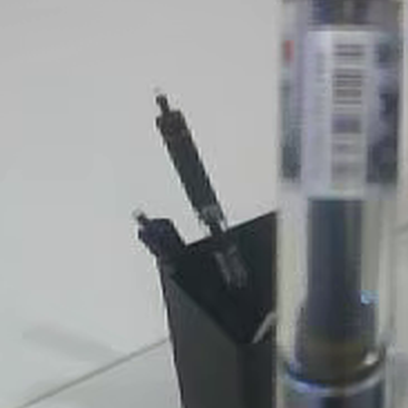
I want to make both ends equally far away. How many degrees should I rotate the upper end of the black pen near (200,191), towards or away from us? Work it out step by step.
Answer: Ends: upper (157,92); lower (242,287)
Axis, lower to upper (right, down, forward): [-0.36, -0.84, -0.40]
Result: turn it away from us by 23 deg
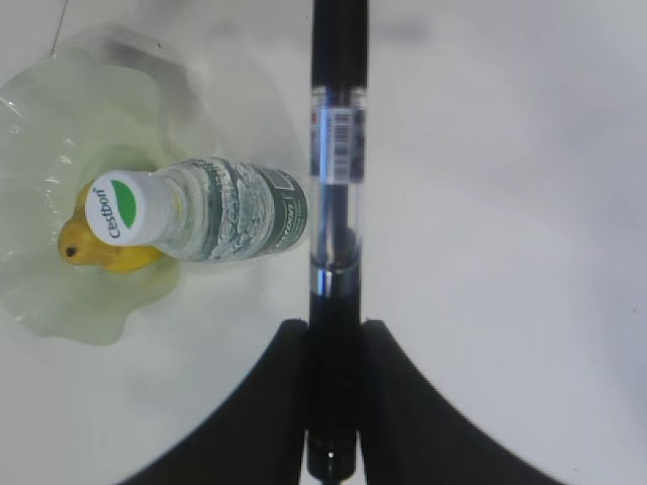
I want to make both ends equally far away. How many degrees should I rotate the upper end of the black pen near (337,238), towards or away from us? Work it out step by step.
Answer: Ends: upper (342,0); lower (333,483)
Axis, lower to upper (right, down, forward): [0.01, -0.99, -0.13]
Result: turn it away from us by 9 deg
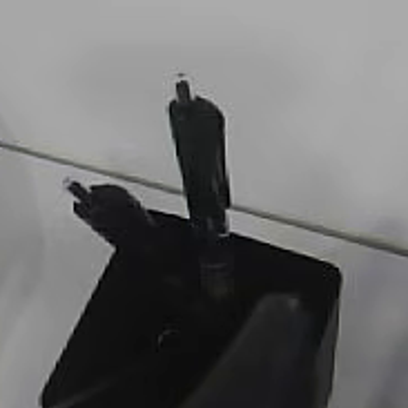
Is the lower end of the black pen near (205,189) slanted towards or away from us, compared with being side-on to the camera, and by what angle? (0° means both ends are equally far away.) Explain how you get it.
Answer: Ends: lower (221,302); upper (190,77)
Axis, upper to lower (right, down, forward): [0.10, 0.71, 0.69]
Result: away by 44 deg
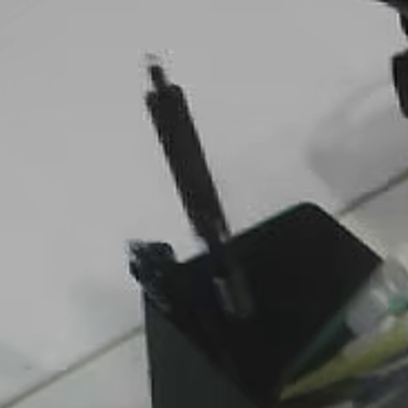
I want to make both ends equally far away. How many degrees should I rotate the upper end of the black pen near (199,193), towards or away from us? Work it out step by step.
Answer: Ends: upper (150,59); lower (244,319)
Axis, lower to upper (right, down, forward): [-0.27, -0.77, -0.58]
Result: turn it away from us by 35 deg
